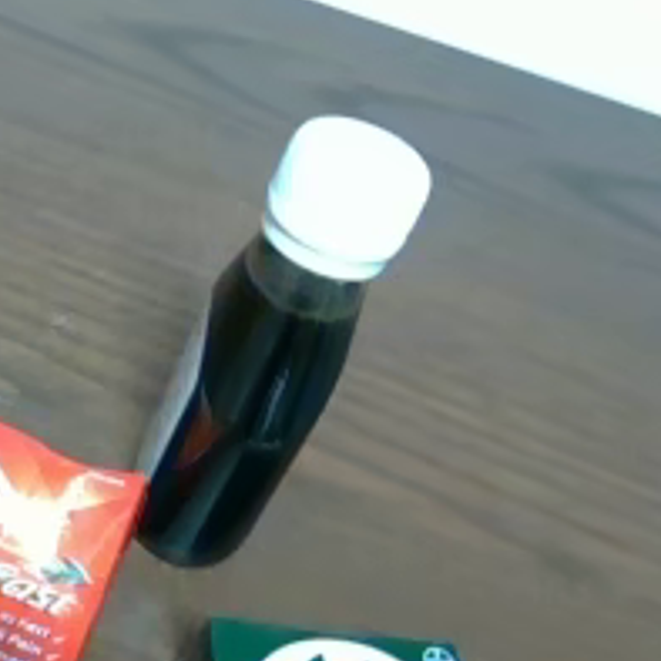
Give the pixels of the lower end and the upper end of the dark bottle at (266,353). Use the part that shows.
(174,563) and (365,125)
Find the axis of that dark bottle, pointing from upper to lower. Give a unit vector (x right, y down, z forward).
[-0.37, 0.83, 0.43]
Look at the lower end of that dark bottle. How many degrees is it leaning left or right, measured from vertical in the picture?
Left by 24 degrees
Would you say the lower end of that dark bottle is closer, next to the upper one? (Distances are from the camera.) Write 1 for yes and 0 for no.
0
